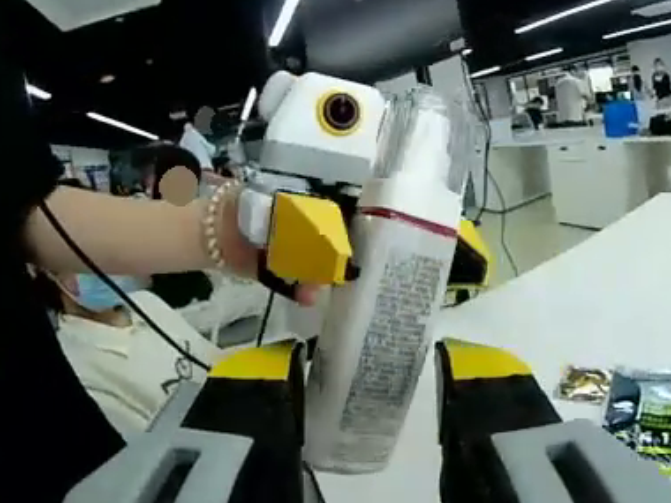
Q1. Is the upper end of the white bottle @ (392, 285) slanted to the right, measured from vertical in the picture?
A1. Yes

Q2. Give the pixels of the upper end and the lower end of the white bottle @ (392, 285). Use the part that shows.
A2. (438, 91) and (337, 474)

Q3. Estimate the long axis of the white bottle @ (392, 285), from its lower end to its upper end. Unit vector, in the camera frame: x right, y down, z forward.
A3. x=0.25, y=-0.97, z=-0.05

